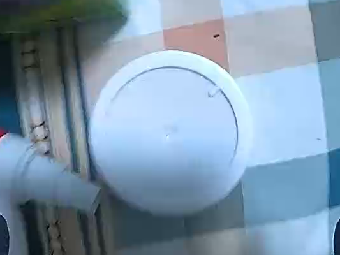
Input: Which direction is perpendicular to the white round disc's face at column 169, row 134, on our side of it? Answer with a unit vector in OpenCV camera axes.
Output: x=-0.09, y=0.08, z=-0.99
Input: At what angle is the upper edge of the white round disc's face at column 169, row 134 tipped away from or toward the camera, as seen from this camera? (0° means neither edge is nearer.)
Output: toward by 6 degrees
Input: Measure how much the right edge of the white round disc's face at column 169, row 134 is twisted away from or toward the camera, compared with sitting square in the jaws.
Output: toward by 5 degrees
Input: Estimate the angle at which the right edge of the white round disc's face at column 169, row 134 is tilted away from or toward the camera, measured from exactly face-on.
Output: toward by 5 degrees
